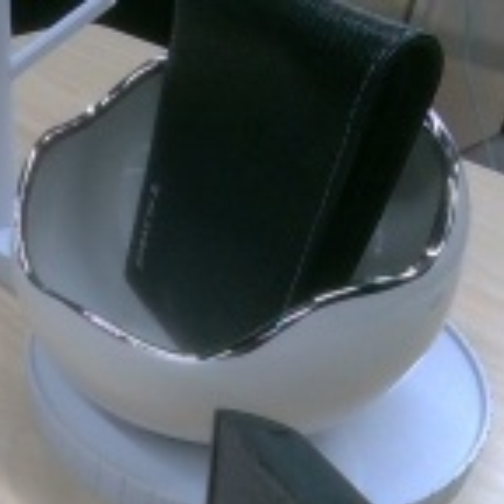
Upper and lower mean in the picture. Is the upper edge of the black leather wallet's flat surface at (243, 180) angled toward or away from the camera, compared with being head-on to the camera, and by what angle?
0°
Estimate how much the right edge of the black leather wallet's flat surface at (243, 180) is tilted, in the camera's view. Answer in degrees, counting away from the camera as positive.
-56
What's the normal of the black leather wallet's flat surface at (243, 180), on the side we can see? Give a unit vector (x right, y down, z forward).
(-0.82, 0.04, -0.58)
